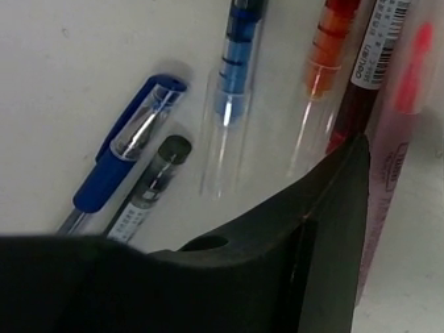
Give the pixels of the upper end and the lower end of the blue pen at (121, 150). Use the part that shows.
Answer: (171, 75) and (64, 236)
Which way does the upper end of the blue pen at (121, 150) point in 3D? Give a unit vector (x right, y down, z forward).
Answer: (0.47, -0.68, -0.56)
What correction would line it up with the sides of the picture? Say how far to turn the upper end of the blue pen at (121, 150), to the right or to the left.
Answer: Turn it left by 34 degrees
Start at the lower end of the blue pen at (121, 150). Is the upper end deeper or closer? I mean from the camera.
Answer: Closer
